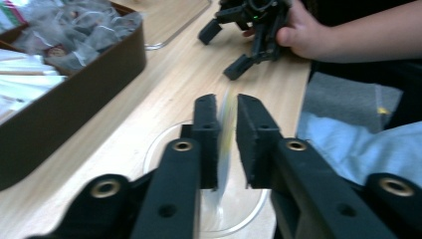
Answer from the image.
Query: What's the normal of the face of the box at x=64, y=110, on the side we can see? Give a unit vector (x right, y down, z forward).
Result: [0.90, 0.41, -0.17]
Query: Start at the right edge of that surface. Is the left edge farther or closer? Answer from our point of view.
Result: Closer.
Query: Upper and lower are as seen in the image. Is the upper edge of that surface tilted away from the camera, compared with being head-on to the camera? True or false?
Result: False.
